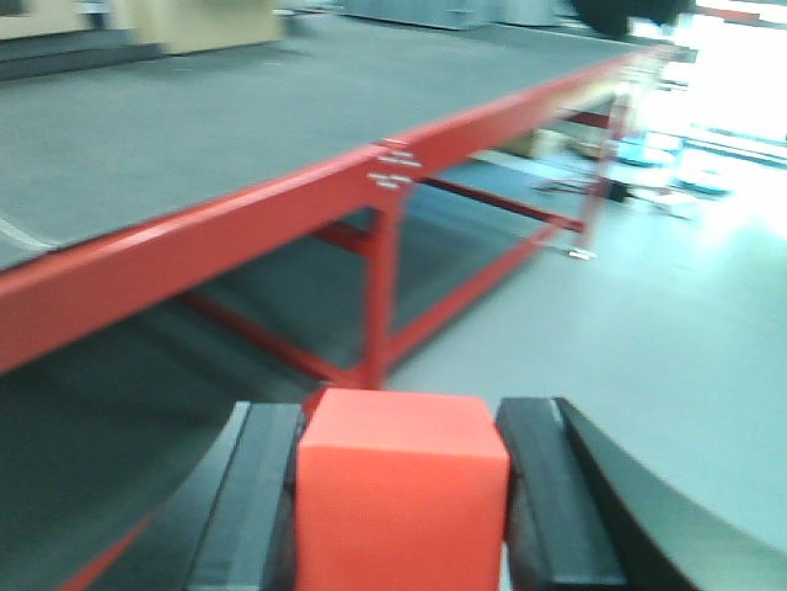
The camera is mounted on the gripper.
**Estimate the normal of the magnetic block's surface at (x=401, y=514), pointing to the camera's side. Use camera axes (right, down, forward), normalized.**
(0.02, 0.21, -0.98)

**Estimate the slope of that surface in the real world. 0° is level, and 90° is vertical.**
70 degrees

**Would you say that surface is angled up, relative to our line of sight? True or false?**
false

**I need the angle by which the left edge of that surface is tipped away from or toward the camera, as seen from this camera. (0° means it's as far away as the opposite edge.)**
2 degrees toward the camera

